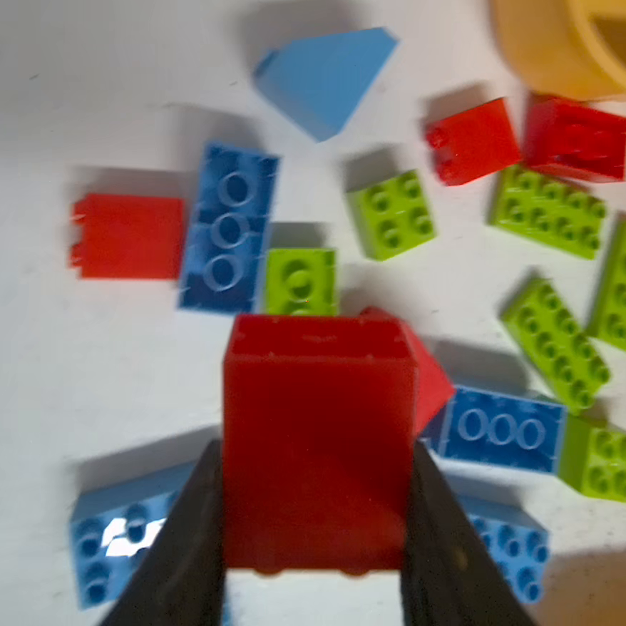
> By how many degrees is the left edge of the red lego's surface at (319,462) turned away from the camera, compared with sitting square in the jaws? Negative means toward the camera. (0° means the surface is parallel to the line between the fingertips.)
0
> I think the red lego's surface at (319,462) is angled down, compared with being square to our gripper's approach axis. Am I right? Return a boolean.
False
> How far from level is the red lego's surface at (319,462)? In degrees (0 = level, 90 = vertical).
17 degrees
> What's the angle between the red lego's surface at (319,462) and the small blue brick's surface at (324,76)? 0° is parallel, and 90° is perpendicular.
16 degrees
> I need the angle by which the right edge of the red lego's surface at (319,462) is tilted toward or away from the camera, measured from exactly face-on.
Away by 2 degrees
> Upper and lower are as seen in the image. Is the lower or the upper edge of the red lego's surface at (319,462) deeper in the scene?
Lower
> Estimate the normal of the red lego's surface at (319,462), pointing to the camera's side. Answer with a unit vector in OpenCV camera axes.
x=0.01, y=0.35, z=-0.93
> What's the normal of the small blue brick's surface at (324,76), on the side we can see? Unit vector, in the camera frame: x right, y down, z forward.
x=0.25, y=0.22, z=-0.94
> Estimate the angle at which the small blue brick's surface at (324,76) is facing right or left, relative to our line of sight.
Right by 16 degrees
